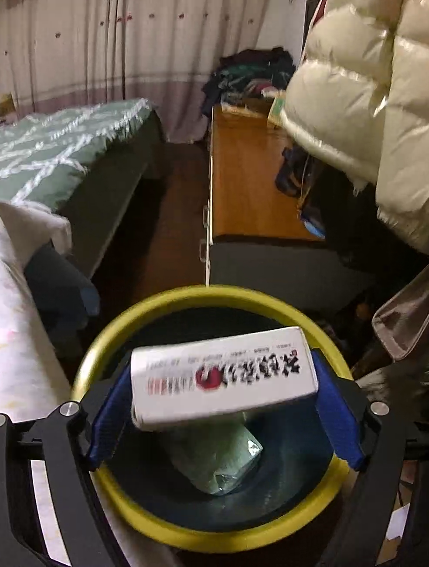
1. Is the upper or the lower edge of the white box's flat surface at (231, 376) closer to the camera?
The lower edge.
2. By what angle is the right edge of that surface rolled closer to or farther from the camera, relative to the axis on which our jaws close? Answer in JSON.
{"direction": "farther", "degrees": 4}
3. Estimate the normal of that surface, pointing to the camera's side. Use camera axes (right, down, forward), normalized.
x=0.07, y=-0.64, z=-0.77
